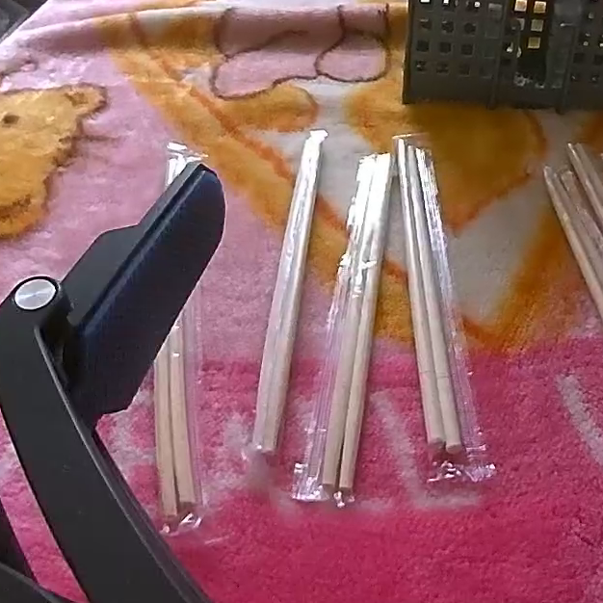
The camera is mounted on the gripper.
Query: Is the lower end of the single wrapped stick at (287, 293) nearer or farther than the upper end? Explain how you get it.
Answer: Ends: lower (266, 454); upper (317, 129)
Axis, upper to lower (right, down, forward): x=-0.11, y=0.73, z=-0.68
Result: Nearer.
